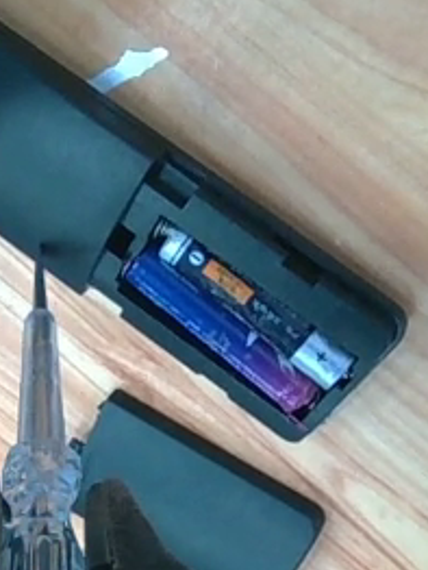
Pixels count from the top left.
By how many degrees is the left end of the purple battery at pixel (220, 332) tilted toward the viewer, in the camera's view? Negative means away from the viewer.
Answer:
0
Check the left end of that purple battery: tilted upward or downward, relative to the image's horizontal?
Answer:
up
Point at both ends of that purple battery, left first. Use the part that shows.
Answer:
(130, 260) and (311, 406)
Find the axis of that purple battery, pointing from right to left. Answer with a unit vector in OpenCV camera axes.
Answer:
[-0.78, -0.63, 0.03]
